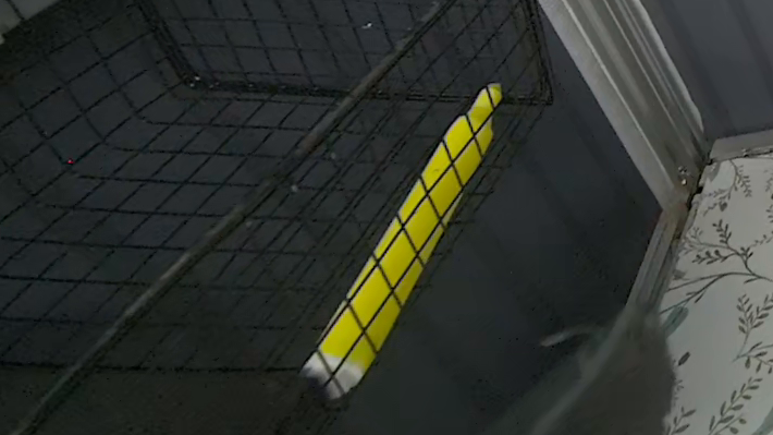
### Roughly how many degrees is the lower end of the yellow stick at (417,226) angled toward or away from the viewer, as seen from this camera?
30 degrees toward

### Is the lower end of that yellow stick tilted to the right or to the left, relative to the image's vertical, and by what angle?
29 degrees left

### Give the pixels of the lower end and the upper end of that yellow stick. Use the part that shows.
(323,395) and (495,85)

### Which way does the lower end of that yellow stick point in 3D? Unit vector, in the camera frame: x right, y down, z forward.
[-0.35, 0.80, -0.49]

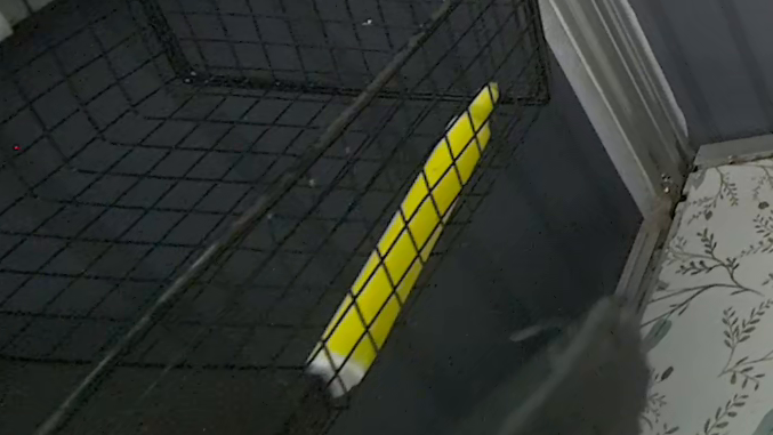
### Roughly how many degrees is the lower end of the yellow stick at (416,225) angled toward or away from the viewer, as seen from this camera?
39 degrees toward

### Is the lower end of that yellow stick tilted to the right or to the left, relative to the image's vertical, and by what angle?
29 degrees left

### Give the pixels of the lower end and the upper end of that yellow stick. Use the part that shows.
(323,394) and (494,84)

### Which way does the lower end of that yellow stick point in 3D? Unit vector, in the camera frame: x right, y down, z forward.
[-0.32, 0.71, -0.62]

